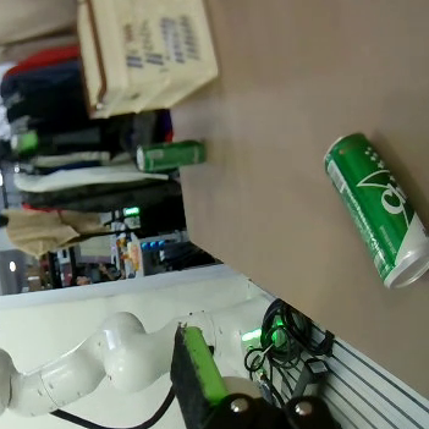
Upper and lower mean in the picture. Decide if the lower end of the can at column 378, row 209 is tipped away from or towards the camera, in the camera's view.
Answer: towards
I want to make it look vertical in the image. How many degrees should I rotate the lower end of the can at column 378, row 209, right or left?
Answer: turn it left by 27 degrees
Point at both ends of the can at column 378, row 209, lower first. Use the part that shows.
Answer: column 413, row 281 and column 339, row 140
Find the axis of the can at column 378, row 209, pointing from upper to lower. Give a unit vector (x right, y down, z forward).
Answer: x=0.26, y=0.78, z=-0.57
